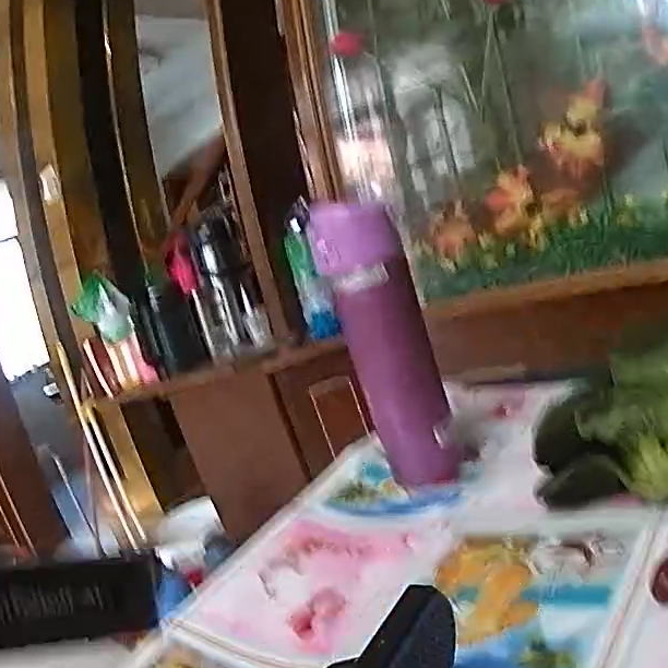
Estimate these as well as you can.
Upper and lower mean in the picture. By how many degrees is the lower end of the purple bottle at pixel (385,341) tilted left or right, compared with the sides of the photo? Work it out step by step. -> Ends: lower (434,487); upper (345,193)
Result: 17 deg right
